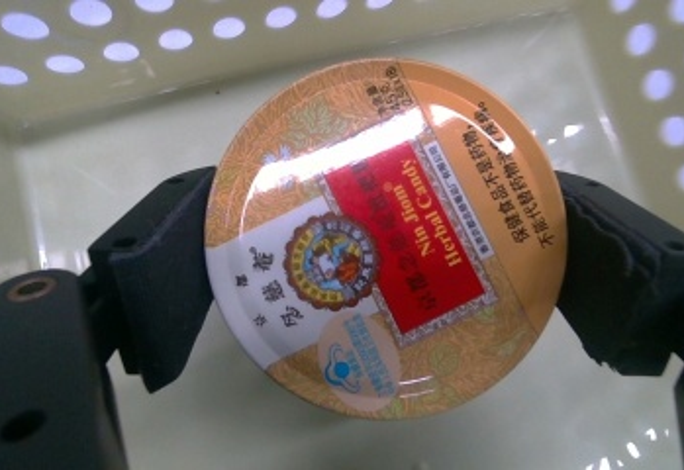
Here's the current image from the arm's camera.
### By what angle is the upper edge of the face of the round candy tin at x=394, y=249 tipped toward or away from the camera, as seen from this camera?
2° away

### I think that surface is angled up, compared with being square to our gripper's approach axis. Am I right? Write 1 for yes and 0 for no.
1

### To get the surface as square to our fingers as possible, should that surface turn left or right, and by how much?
turn it 3° left

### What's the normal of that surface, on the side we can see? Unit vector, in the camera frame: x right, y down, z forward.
x=0.04, y=-0.07, z=-1.00

